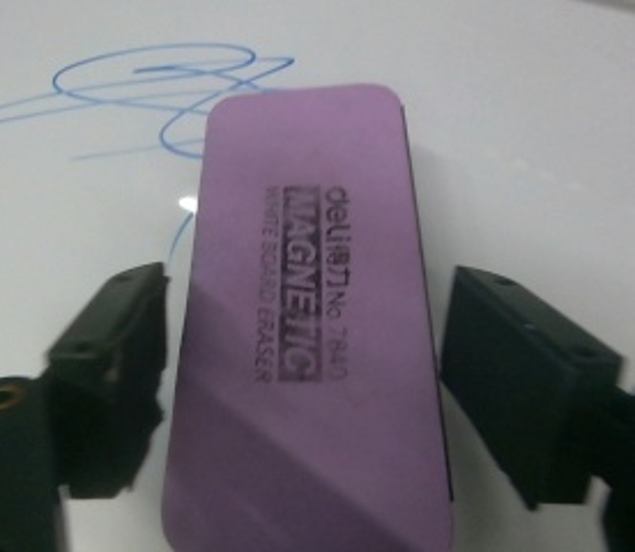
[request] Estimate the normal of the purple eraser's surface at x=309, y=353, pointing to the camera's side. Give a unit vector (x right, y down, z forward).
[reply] (-0.02, -0.31, -0.95)
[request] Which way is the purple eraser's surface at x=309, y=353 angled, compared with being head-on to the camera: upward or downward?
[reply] Up
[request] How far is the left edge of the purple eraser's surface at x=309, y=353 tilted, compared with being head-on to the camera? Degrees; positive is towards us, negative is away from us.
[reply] -2
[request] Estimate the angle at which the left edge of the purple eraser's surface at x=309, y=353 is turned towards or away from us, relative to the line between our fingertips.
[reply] Away by 8°
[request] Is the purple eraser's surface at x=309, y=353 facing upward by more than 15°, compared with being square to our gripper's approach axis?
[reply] Yes
